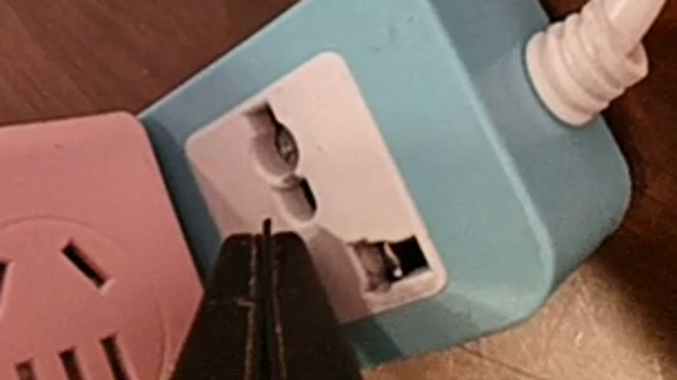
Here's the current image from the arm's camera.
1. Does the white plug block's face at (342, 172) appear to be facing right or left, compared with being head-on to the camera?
Left
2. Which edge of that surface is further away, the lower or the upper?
Lower
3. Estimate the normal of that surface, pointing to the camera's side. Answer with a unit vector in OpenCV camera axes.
x=-0.57, y=0.25, z=-0.78
